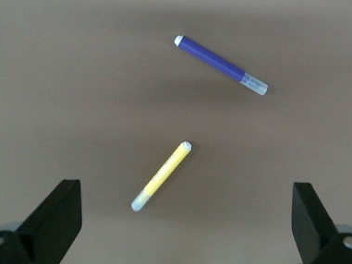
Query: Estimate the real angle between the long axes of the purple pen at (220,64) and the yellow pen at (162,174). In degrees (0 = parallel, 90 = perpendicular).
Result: 83 degrees
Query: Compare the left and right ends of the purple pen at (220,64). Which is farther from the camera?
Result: Right
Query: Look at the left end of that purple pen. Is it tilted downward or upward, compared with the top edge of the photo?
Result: Up
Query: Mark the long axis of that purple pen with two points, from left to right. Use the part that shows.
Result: (175,38) and (266,91)
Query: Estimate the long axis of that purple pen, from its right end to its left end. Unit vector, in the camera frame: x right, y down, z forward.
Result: (-0.87, -0.48, -0.13)
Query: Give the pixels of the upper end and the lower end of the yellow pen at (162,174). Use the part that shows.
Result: (189,142) and (132,209)
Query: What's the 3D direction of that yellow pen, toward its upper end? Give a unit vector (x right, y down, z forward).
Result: (0.57, -0.68, -0.45)
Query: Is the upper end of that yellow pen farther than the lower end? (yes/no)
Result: No
